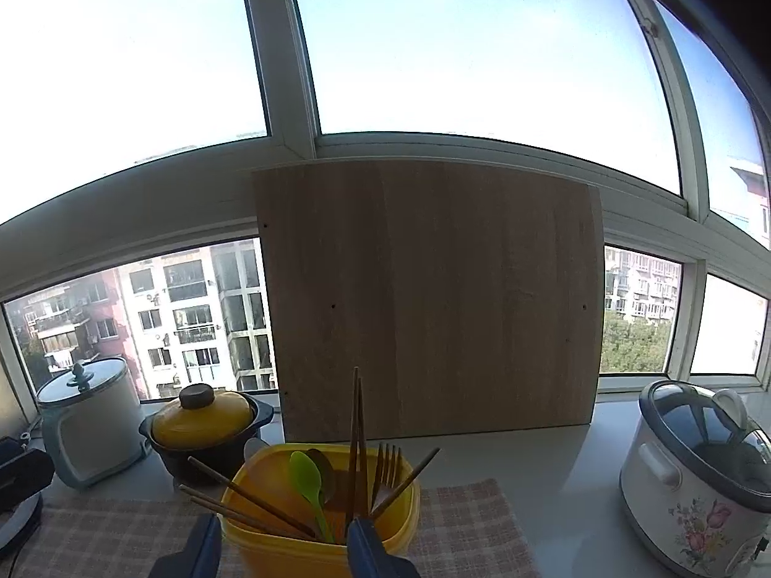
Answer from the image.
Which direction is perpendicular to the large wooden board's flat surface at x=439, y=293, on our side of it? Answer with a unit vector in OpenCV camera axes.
[0.15, 0.07, -0.99]
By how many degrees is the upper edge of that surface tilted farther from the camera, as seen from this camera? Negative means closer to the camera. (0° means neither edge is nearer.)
-5
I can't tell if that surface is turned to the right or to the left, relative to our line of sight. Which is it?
to the right
